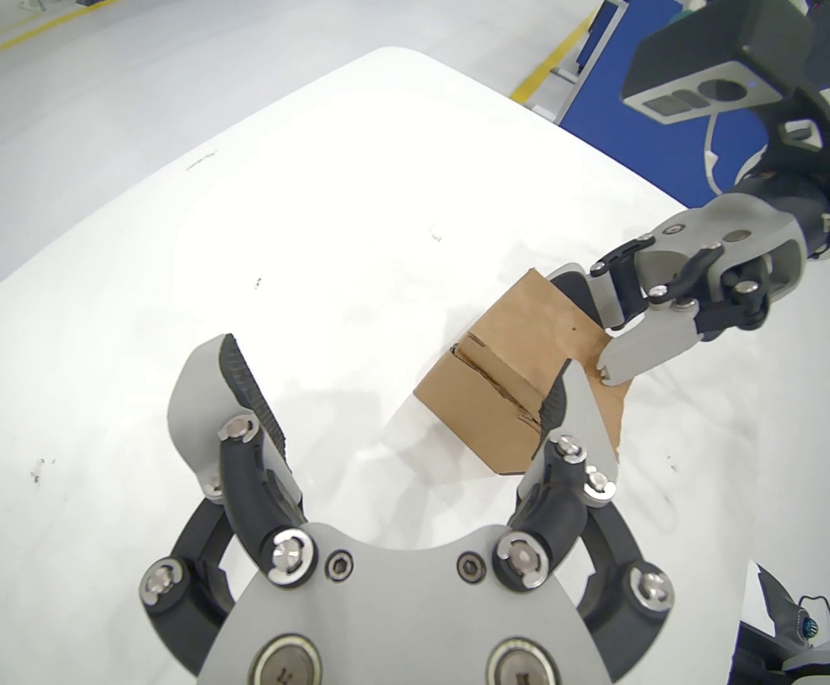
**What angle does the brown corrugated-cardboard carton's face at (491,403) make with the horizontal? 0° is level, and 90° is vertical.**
82 degrees

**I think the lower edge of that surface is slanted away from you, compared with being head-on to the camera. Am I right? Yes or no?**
Yes

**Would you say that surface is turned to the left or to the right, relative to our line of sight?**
To the left

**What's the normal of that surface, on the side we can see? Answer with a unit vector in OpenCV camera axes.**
(-0.61, 0.55, -0.57)

